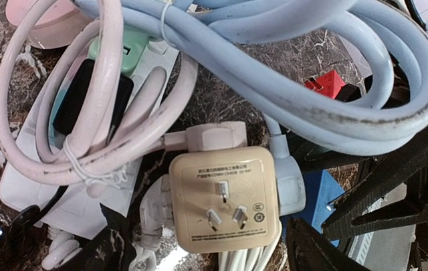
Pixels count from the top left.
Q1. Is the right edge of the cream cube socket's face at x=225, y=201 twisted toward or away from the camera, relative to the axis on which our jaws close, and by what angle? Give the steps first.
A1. Normal (right, down, forward): (-0.03, -0.08, -1.00)
Line between the fingertips: (1.00, -0.02, 0.01)
Result: 2 degrees toward the camera

